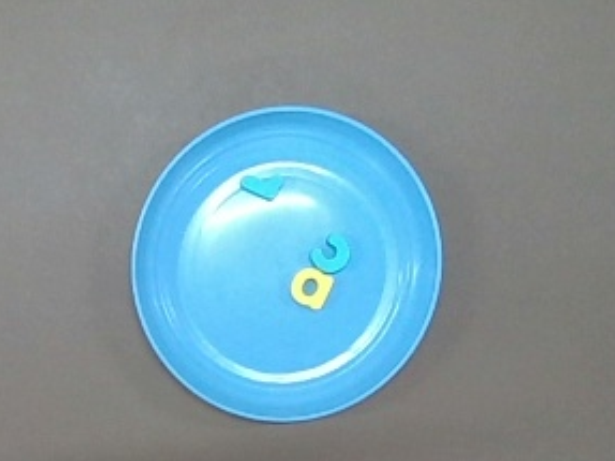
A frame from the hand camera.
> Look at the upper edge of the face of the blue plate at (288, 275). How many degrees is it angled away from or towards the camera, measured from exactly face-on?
0°
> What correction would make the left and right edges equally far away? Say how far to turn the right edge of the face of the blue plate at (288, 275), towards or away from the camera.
Turn it 7° towards the camera
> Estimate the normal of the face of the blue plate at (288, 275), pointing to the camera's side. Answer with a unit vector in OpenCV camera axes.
x=0.15, y=-0.05, z=-0.99
